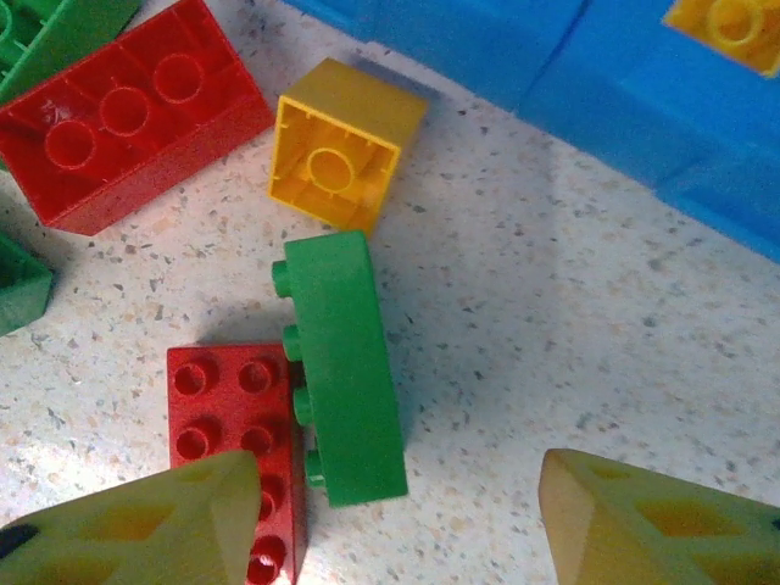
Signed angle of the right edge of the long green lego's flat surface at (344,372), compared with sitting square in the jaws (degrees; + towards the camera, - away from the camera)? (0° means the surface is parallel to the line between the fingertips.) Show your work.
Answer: Normal (right, down, forward): x=0.01, y=-0.02, z=-1.00
Line between the fingertips: x=1.00, y=-0.01, z=-0.01
Result: -2
